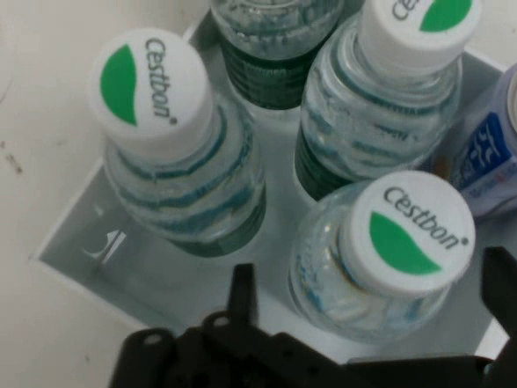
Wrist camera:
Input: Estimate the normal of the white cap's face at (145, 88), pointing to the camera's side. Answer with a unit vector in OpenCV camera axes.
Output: (-0.02, -0.19, -0.98)
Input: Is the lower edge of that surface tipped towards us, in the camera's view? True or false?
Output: True.
